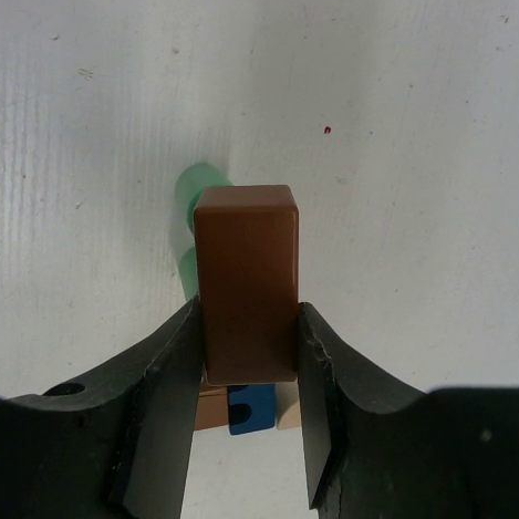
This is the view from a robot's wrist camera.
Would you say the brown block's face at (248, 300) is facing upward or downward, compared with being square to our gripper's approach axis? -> Up.
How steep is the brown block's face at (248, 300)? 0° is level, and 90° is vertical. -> 10°.
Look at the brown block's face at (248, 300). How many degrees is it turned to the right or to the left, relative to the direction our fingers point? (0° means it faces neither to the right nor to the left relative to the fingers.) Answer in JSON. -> {"direction": "right", "degrees": 7}
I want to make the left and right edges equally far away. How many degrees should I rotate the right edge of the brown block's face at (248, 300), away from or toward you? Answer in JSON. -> {"turn": "toward", "degrees": 4}
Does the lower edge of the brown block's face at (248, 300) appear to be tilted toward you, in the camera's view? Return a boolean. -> False
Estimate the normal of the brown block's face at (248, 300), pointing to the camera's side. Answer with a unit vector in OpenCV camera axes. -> (0.08, 0.38, -0.92)
